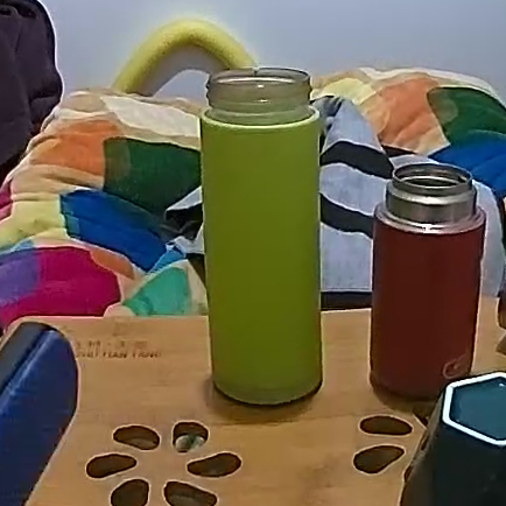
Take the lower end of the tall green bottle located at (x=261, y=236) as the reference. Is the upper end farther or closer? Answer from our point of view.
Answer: closer
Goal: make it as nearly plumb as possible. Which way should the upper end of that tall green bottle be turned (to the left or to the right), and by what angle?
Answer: turn it 1° to the left
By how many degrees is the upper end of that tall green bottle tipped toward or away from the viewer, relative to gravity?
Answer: 1° away from the viewer
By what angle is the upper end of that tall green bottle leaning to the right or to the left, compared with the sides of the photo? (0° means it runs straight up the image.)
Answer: 1° to the left
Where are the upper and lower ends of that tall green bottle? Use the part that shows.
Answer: (x=261, y=68) and (x=266, y=404)
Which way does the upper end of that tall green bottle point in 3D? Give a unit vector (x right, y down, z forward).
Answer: x=-0.01, y=-0.91, z=-0.41
